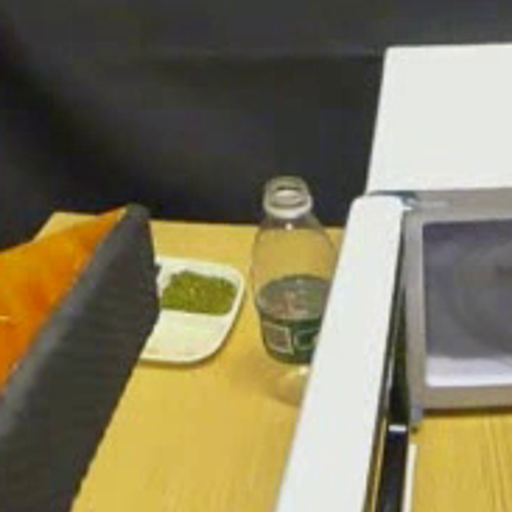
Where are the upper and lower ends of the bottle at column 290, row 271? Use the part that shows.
column 292, row 177 and column 289, row 364
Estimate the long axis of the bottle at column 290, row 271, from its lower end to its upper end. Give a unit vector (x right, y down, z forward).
(0.02, -0.90, -0.44)
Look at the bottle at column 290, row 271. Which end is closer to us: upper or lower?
upper
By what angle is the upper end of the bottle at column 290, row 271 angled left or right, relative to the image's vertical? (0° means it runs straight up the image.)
1° right
